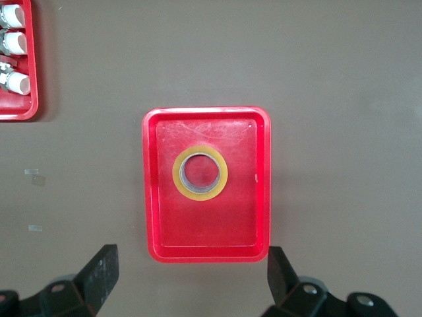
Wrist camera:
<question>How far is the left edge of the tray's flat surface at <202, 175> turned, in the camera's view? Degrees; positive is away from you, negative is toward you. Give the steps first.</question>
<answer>Normal (right, down, forward): x=-0.03, y=0.10, z=-0.99
Result: 4</answer>
